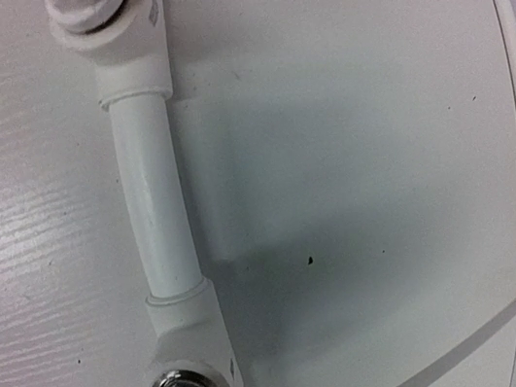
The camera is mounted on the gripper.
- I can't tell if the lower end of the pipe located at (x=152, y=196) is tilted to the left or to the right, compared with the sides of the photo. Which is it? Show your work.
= Ends: lower (x=177, y=294); upper (x=135, y=95)
Result: right
